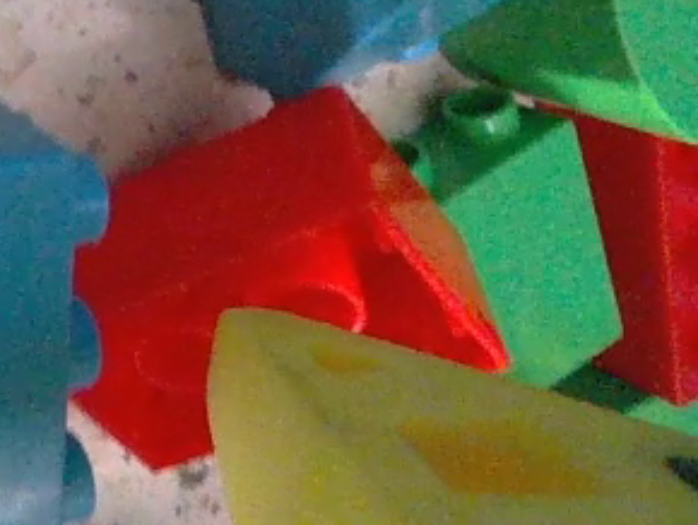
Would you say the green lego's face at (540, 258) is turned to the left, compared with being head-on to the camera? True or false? False.
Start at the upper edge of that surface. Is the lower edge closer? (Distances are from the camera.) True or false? False.
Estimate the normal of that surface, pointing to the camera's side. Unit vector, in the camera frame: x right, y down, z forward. (0.64, 0.37, -0.68)
